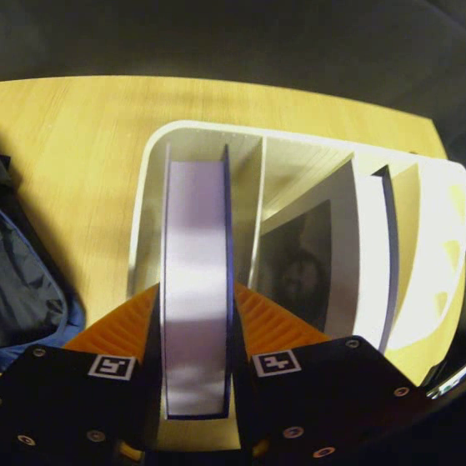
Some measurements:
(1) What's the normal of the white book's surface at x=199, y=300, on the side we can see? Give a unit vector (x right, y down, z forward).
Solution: [0.16, -0.29, -0.94]
